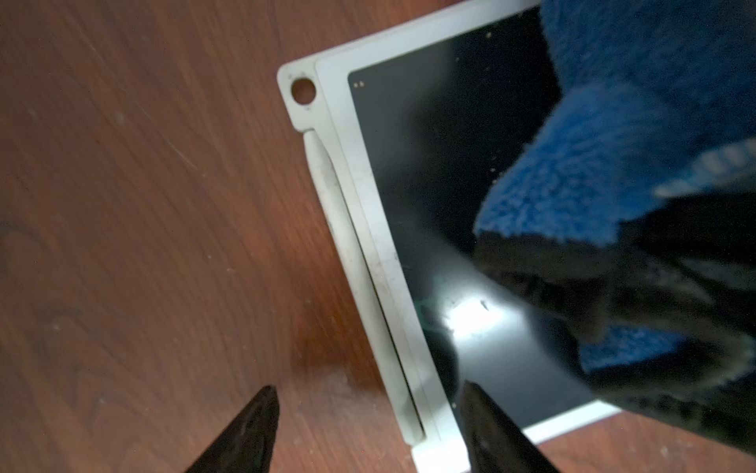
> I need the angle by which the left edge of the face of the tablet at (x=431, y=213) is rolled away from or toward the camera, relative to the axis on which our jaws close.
0°.
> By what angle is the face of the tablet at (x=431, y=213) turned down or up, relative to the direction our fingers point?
Up by 18°.
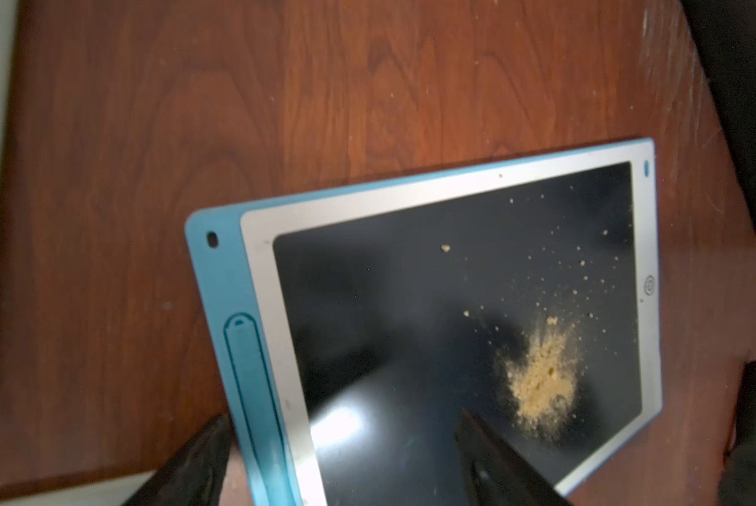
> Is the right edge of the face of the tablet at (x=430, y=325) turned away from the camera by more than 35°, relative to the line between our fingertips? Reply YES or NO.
NO
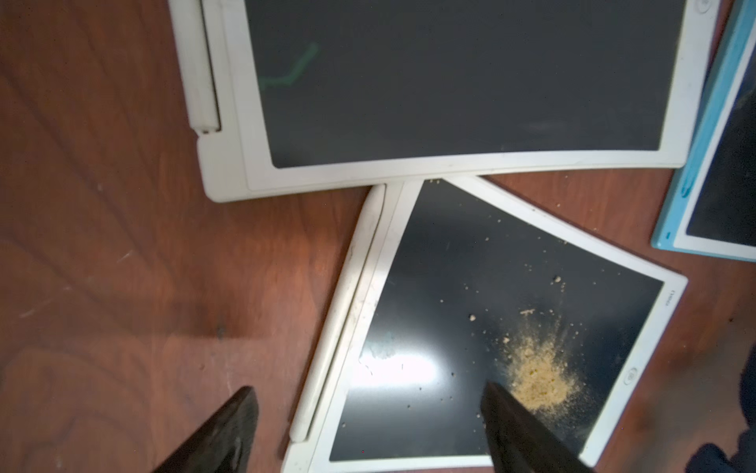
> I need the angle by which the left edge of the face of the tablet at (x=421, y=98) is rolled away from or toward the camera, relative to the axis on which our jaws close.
Toward by 17°.
